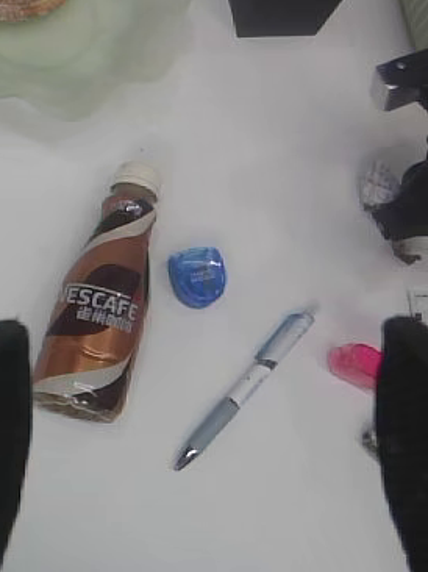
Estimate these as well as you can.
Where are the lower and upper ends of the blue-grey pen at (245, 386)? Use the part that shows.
(176, 470) and (311, 306)
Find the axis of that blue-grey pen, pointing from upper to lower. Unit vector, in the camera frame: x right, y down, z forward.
(-0.64, 0.69, -0.35)
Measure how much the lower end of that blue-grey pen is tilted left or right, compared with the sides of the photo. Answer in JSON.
{"direction": "left", "degrees": 40}
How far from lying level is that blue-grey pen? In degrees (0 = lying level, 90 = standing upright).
1°
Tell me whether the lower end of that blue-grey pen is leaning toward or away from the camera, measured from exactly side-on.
Toward
